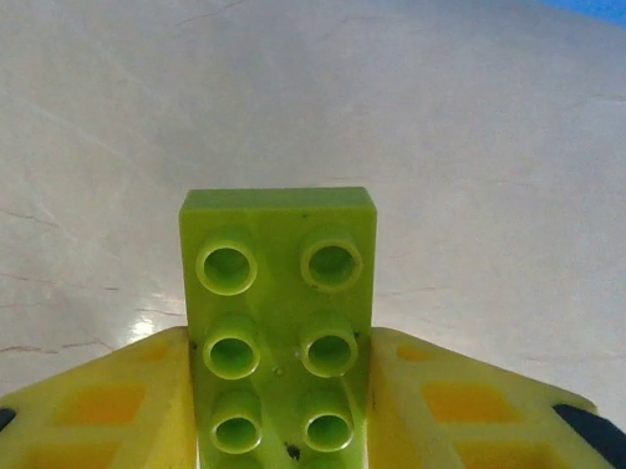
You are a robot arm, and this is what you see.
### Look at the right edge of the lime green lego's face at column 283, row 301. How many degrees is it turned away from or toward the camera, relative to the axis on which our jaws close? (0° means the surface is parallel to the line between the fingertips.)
1 deg away

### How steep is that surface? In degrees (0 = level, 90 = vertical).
4 deg

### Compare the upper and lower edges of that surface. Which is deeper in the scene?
lower

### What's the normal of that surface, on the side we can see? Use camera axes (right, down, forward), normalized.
x=0.09, y=0.33, z=-0.94

